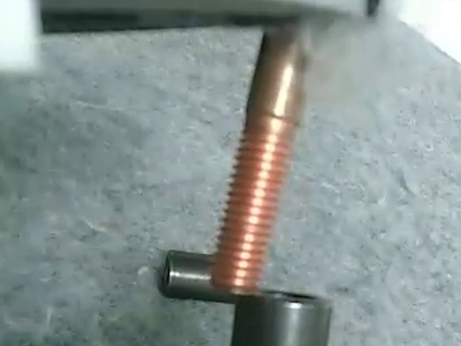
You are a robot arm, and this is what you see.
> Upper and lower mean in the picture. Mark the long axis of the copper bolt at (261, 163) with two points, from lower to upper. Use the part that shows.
(233, 292) and (291, 26)
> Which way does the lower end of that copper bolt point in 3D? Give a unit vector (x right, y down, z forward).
(-0.22, 0.98, 0.00)
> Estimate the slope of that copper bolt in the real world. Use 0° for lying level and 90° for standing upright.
48 degrees
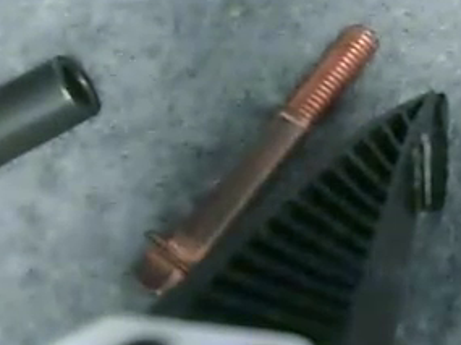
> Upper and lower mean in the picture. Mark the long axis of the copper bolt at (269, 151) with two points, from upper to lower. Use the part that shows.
(370, 30) and (152, 292)
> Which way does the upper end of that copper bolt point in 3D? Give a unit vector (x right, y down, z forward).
(0.63, -0.78, 0.01)
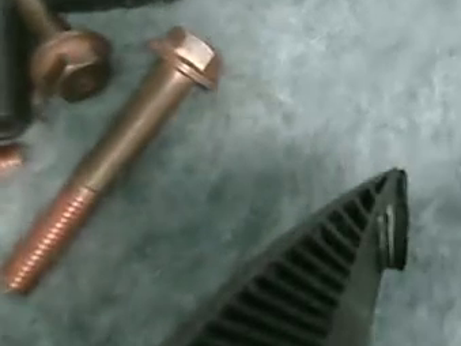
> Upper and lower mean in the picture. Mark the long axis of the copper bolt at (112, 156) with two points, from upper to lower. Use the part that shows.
(202, 41) and (9, 291)
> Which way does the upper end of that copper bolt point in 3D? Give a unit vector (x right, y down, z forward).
(0.56, -0.82, -0.13)
